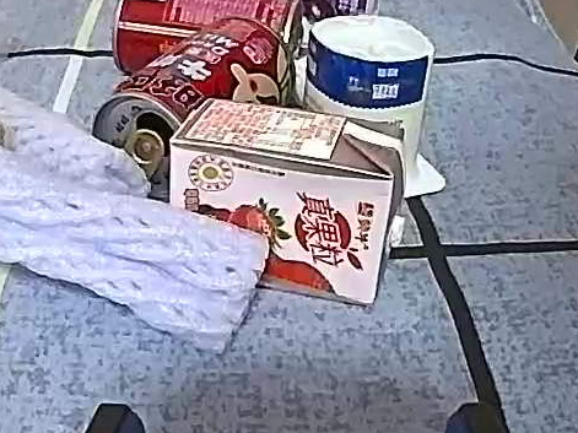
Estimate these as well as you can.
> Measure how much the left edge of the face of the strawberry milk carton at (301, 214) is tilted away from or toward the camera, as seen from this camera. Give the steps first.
Normal (right, down, forward): (-0.24, 0.49, -0.84)
Result: Away from the camera by 15 deg
